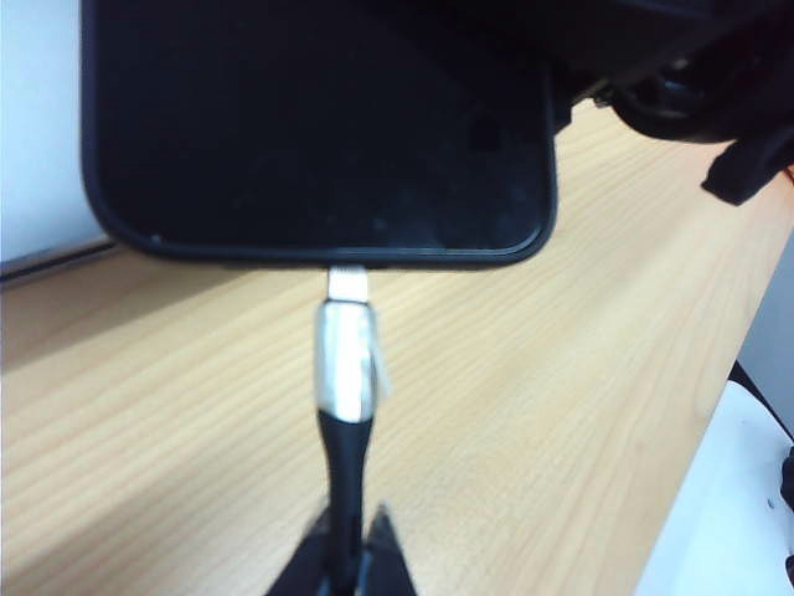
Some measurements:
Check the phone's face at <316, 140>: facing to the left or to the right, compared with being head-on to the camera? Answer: to the right
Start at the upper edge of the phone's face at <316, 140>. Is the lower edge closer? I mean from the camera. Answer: yes
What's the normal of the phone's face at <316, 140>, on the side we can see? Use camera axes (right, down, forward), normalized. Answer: [0.34, -0.10, -0.94]
